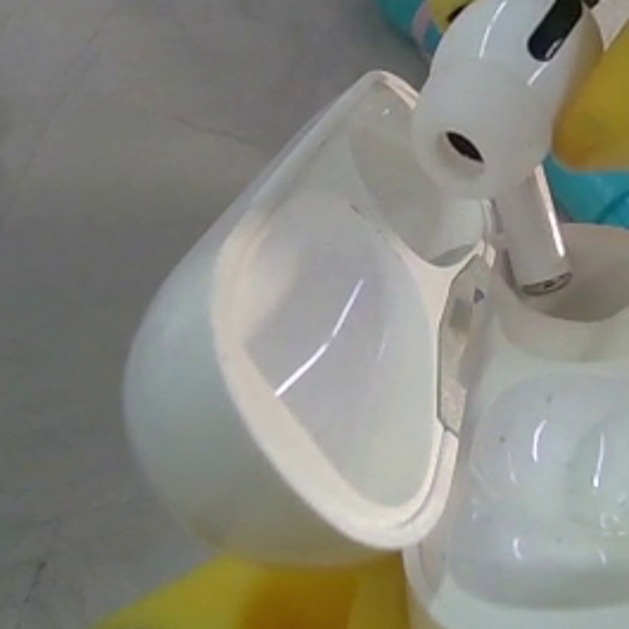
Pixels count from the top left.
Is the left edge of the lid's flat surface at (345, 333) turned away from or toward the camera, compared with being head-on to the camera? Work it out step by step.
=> Normal (right, down, forward): x=0.68, y=-0.50, z=-0.54
Result: Toward
